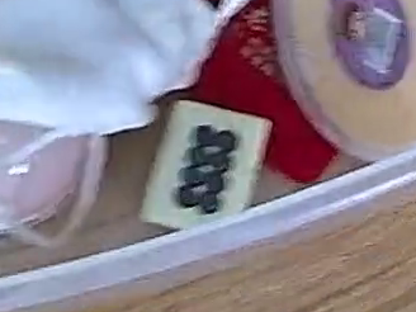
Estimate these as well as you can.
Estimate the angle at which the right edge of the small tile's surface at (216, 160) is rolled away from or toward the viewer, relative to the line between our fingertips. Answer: 4° toward
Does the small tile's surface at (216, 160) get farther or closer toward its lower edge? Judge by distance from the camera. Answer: closer
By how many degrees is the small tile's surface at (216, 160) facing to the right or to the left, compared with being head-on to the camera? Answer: 2° left
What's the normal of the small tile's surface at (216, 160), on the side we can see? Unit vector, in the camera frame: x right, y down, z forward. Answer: [-0.05, -0.17, -0.98]
